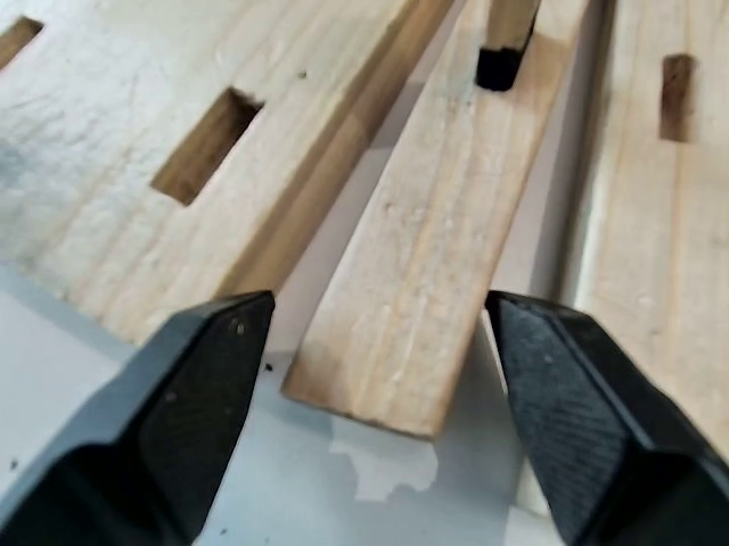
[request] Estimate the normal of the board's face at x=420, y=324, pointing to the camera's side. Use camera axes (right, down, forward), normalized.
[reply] [-0.11, -0.36, -0.93]
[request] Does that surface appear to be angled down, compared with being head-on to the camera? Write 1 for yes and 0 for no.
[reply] 0
